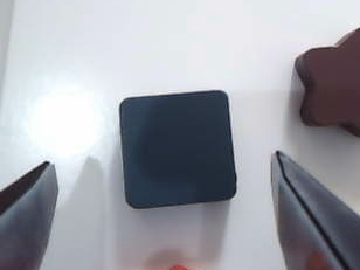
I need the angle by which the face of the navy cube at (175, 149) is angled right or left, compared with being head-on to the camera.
Left by 2°.
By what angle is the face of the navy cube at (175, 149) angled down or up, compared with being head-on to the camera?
Down by 2°.
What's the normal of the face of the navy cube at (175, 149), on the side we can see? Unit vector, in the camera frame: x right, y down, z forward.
x=-0.02, y=0.02, z=-1.00
